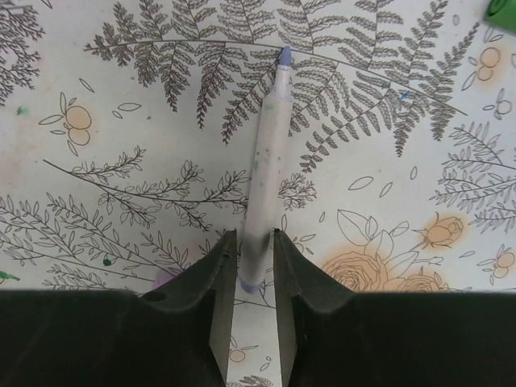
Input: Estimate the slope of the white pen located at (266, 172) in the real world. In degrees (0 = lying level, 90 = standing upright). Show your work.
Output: Ends: lower (248, 292); upper (286, 46)
Axis, upper to lower (right, down, forward): (-0.14, 0.94, 0.30)
Up: (0.07, 0.34, -0.94)
Result: 2°
